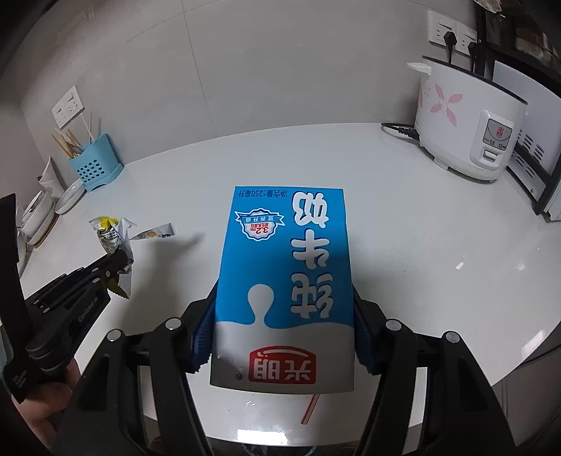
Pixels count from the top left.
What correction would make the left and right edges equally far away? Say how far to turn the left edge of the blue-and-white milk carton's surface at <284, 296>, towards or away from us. Turn it towards us by 2 deg.
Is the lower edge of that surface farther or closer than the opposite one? Closer.
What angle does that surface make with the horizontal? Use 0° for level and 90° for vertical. 11 deg.
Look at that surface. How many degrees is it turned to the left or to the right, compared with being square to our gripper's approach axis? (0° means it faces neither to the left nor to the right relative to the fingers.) Left by 3 deg.
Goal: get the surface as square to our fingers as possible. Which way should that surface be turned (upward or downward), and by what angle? Turn it down by 45 deg.
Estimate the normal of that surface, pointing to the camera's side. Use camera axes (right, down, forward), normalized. x=-0.06, y=-0.50, z=-0.86
